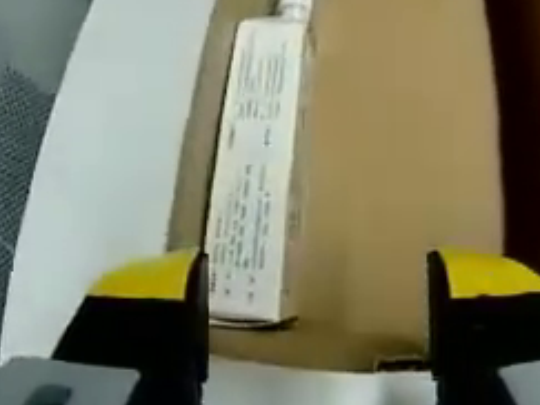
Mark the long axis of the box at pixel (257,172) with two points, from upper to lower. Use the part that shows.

(269,18) and (249,326)

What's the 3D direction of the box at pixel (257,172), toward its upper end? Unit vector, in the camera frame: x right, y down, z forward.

x=0.06, y=-0.98, z=0.20

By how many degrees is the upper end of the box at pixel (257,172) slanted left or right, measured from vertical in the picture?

right by 4 deg

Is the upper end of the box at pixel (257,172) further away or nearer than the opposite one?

further away

